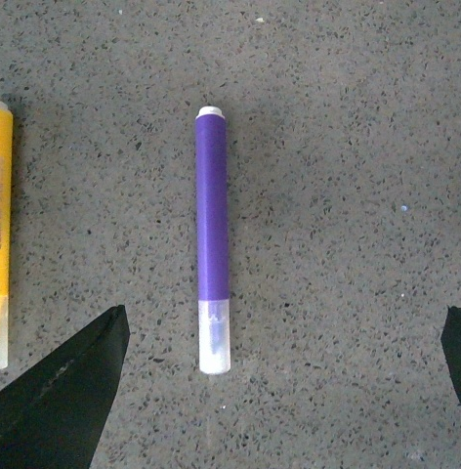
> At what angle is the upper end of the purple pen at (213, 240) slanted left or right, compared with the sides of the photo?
left by 2°
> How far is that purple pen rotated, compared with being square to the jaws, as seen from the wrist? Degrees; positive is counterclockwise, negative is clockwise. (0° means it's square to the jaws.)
4
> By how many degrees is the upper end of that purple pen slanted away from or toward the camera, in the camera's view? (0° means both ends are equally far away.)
away by 6°
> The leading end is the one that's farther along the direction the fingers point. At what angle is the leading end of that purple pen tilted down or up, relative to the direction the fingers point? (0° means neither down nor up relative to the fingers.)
up by 55°
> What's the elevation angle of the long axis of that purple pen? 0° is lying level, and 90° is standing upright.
0°
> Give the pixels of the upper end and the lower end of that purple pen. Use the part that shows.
(209, 106) and (216, 373)
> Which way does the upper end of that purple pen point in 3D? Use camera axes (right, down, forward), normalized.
x=-0.03, y=-0.99, z=0.11
